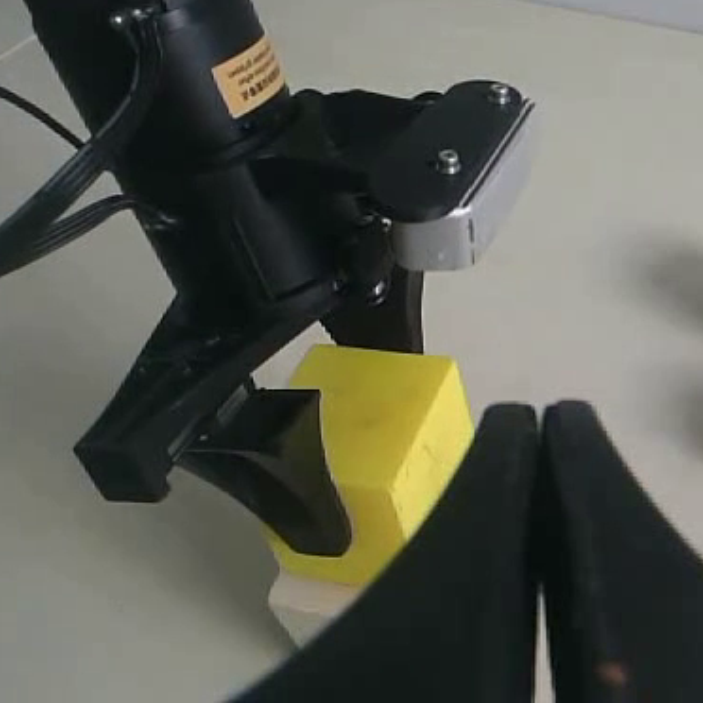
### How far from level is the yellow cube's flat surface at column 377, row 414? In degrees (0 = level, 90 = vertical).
2 degrees

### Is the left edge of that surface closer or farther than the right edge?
Farther

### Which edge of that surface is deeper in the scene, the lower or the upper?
Upper

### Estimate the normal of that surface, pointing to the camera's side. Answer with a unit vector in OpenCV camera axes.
(-0.26, -0.64, -0.73)

